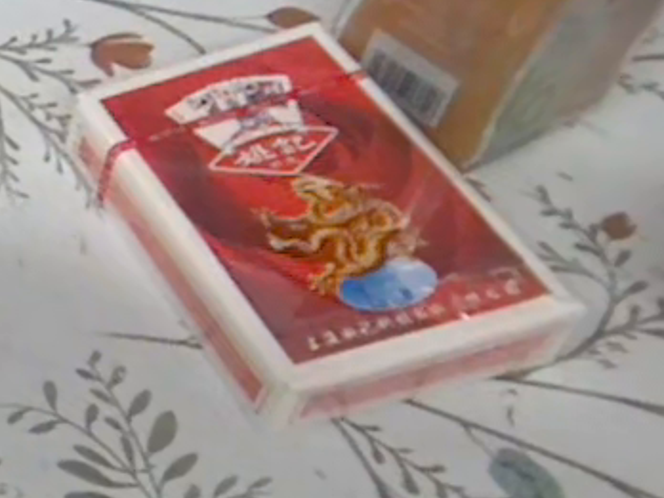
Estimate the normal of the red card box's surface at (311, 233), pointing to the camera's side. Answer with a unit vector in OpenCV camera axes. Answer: [0.25, -0.61, -0.75]
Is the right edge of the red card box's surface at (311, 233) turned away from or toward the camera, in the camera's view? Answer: away
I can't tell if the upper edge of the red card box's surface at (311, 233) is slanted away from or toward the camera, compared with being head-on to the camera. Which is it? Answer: away
